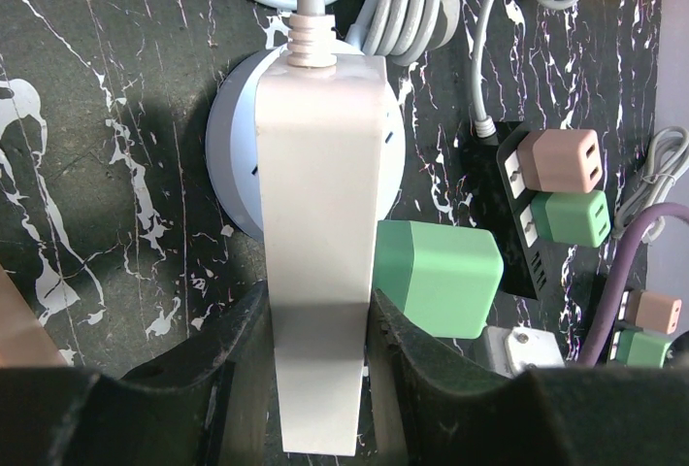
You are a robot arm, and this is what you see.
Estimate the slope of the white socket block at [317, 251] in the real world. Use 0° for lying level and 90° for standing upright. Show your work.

Ends: lower [318, 454]; upper [317, 54]
Axis, upper to lower (right, down, forward): (-0.03, 0.82, 0.57)
Up: (0.62, 0.15, -0.77)
Result: 20°

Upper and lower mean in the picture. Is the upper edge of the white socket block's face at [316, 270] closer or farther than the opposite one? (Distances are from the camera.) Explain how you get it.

Normal (right, down, forward): (0.00, 0.57, -0.82)
Result: closer

